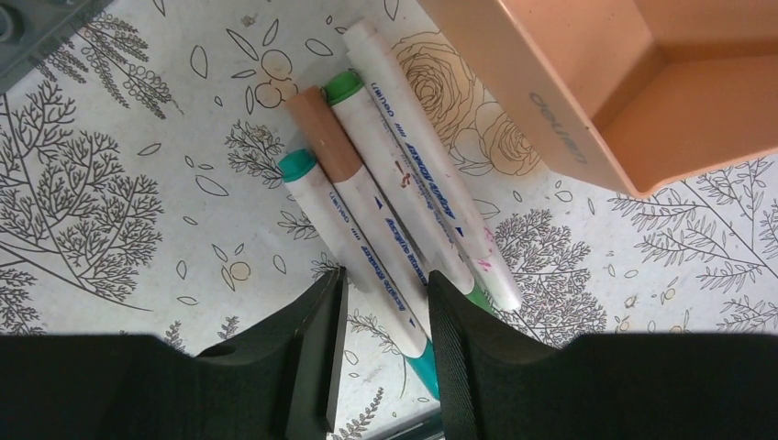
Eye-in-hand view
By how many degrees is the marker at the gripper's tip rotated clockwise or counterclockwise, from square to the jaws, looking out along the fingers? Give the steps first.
Ends: upper (289,153); lower (446,394)
Axis, lower to upper (right, down, forward): [-0.48, -0.81, -0.33]
Fingers: [0.00, -0.76, 0.65]
Result: 32° CCW.

